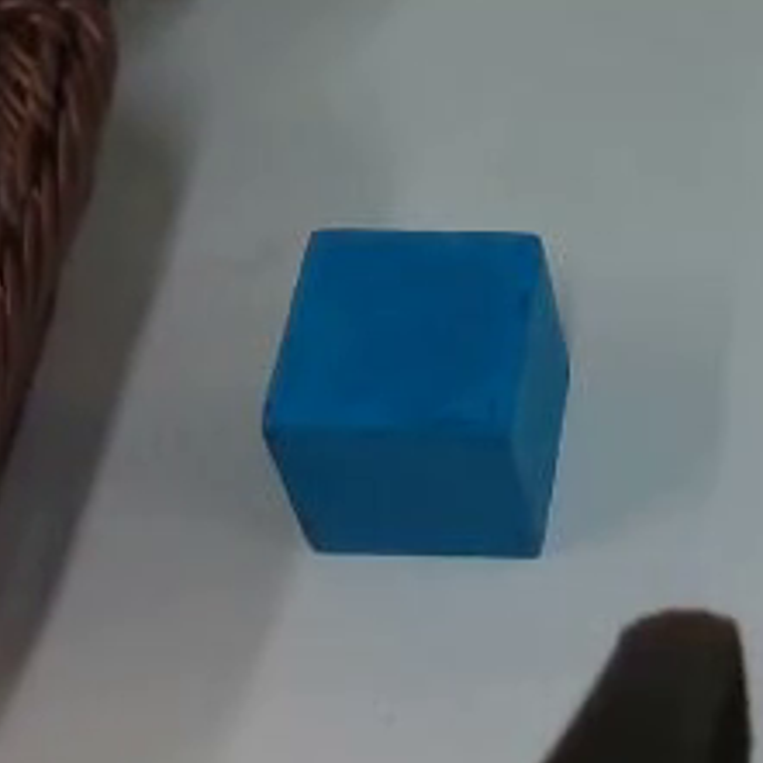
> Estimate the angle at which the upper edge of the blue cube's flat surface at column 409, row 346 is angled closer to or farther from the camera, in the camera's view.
37 deg farther.
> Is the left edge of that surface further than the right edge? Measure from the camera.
Yep.
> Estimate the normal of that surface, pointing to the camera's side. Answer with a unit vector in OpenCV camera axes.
(-0.20, -0.57, -0.79)
